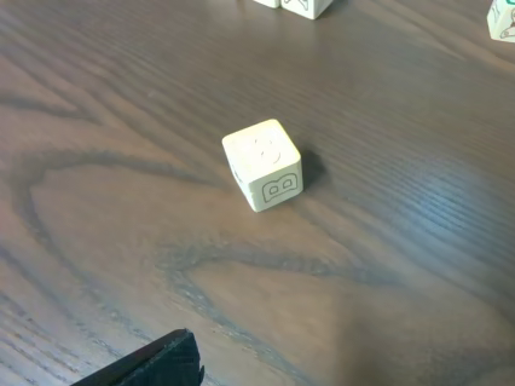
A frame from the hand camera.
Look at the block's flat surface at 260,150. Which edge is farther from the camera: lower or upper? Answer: Upper.
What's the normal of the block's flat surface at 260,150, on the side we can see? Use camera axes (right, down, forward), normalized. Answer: x=-0.12, y=-0.48, z=-0.87
